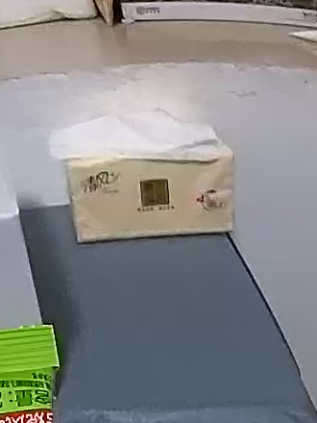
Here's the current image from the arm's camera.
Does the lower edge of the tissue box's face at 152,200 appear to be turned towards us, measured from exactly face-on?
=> nope
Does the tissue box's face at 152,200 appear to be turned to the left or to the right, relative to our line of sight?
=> to the right
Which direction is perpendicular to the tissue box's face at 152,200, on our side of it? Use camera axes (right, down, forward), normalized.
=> x=0.19, y=0.45, z=-0.87
